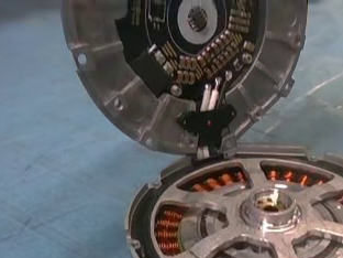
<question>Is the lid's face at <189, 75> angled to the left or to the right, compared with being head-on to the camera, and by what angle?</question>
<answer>22° right</answer>
